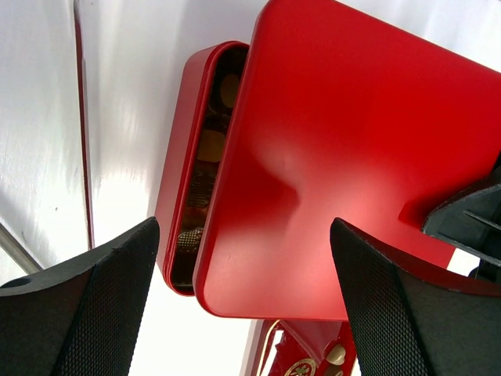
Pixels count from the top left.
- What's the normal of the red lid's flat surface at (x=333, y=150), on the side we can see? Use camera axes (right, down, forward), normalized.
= [0.25, 0.24, -0.94]
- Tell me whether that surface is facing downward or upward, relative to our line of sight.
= downward
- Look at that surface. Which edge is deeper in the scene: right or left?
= the right edge
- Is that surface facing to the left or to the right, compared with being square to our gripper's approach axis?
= to the right
